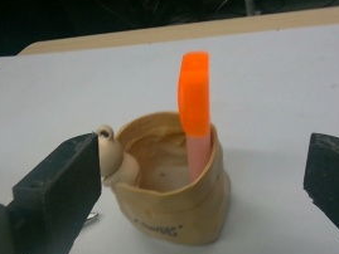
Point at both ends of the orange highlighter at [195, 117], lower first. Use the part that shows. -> [200, 181] and [191, 52]
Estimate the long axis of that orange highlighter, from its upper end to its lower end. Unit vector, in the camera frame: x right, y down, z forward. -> [0.12, 0.81, 0.57]
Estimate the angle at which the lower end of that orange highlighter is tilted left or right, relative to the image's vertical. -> Right by 4 degrees.
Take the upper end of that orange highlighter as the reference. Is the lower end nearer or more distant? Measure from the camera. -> More distant.
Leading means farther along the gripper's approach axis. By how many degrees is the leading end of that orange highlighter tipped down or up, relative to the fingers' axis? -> Down by 71 degrees.
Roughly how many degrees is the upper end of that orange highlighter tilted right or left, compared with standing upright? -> Right by 12 degrees.
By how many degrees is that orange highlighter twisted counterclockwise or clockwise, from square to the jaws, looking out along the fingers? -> Counterclockwise by 7 degrees.
